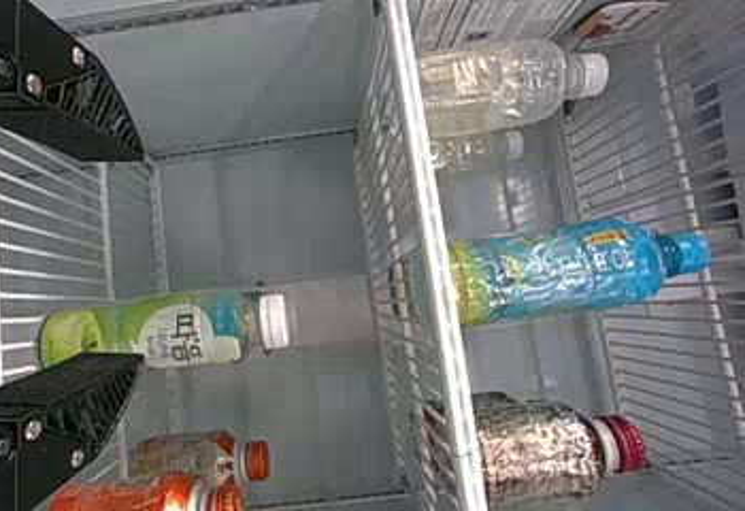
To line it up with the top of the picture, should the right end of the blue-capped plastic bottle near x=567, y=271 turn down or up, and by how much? Turn it 7 deg down
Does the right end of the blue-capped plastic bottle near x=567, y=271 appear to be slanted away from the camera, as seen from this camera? Yep
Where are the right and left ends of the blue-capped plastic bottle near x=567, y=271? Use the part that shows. x=711, y=253 and x=453, y=285
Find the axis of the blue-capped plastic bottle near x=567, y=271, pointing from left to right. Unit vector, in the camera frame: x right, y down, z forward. (0.98, -0.12, 0.12)
